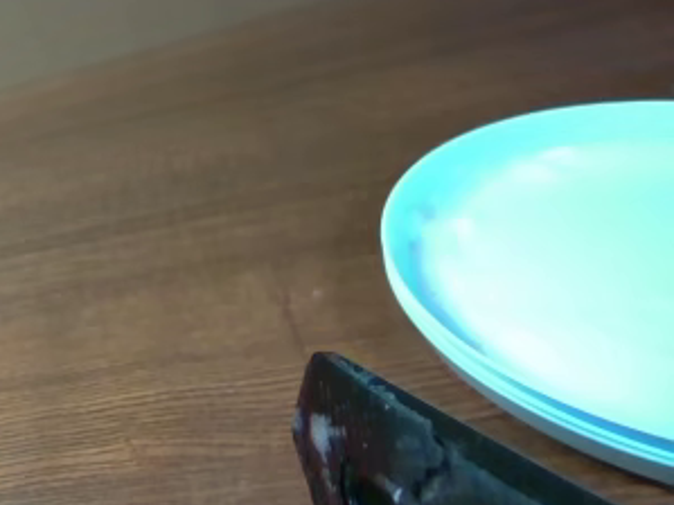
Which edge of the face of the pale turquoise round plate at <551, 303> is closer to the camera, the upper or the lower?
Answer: the lower edge
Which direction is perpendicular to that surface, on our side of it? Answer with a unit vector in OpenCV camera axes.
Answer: x=-0.02, y=-0.76, z=-0.65
